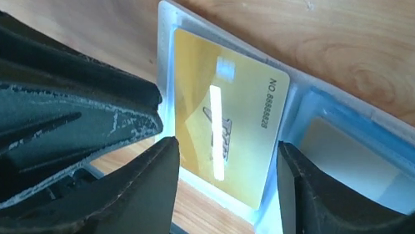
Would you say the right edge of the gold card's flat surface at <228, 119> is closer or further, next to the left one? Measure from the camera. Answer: closer
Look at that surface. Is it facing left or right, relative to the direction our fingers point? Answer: left
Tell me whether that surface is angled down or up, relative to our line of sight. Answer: down
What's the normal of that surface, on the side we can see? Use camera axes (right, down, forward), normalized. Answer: [-0.60, 0.49, -0.64]
